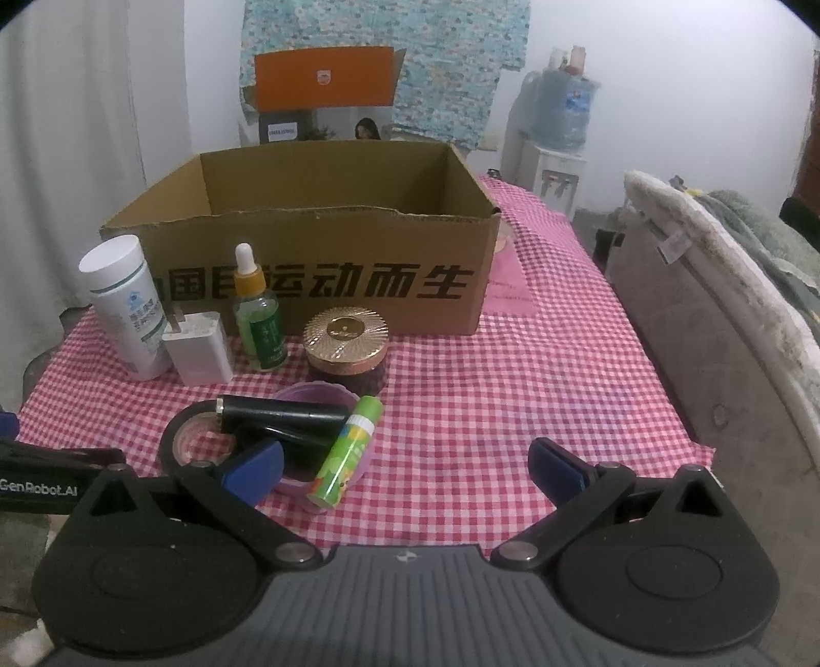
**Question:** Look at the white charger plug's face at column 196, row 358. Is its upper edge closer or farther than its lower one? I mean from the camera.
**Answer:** closer

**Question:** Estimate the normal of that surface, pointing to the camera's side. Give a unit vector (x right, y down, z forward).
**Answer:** (0.20, 0.62, -0.76)

